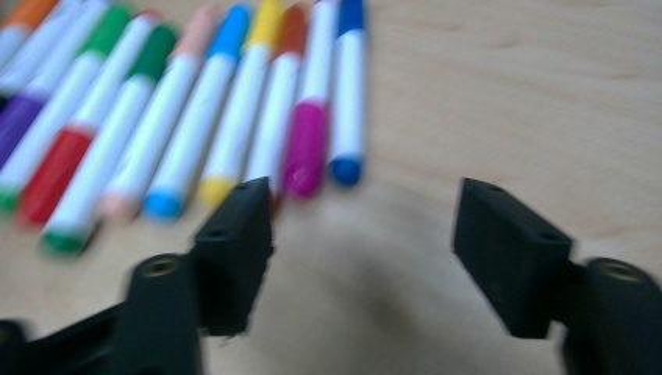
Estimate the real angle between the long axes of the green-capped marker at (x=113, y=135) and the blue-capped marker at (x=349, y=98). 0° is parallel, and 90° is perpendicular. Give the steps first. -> Ends: upper (x=170, y=26); lower (x=52, y=252)
Axis, lower to upper (right, down, forward): (0.10, -0.87, 0.49)
Other ends: upper (x=353, y=0); lower (x=345, y=184)
Other axis, lower to upper: (0.06, -0.88, 0.48)
Result: 2°.
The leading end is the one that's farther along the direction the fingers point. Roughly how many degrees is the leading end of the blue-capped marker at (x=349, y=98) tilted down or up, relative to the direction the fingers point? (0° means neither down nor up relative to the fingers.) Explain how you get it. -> Ends: upper (x=353, y=0); lower (x=345, y=184)
Axis, lower to upper (right, down, forward): (0.06, -0.88, 0.48)
Fingers: (-0.01, -0.31, 0.95)
Result: Up by 44°.
